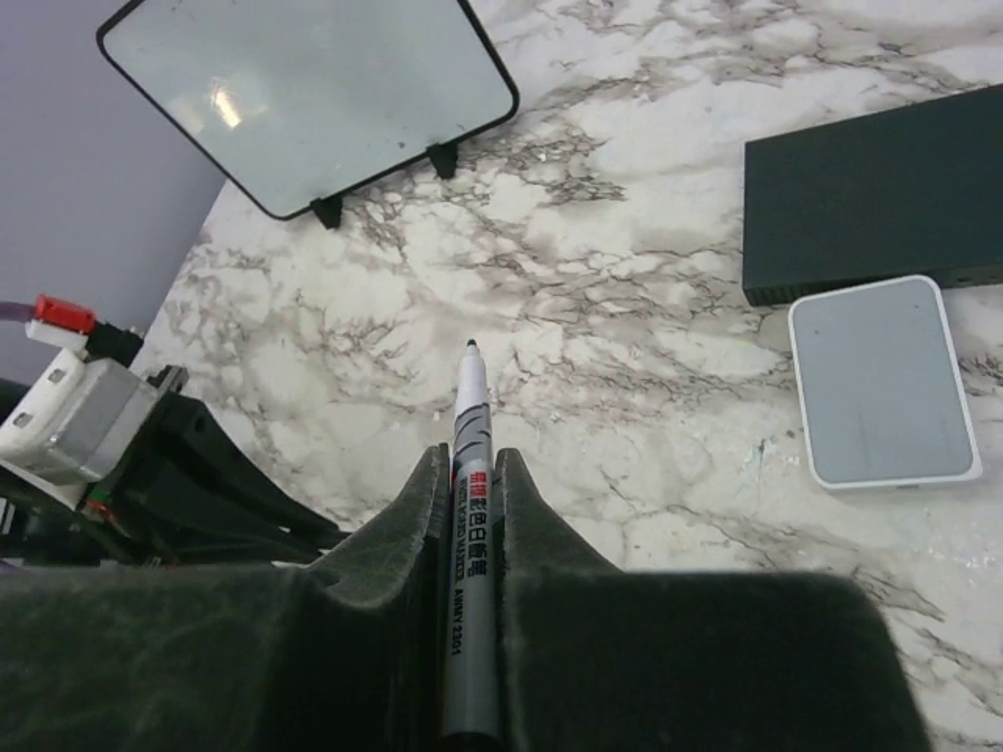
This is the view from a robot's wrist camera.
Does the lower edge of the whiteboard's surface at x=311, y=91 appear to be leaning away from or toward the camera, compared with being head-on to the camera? Away
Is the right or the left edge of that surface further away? Left
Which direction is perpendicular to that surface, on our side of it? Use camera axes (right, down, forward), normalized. x=-0.16, y=0.81, z=-0.57
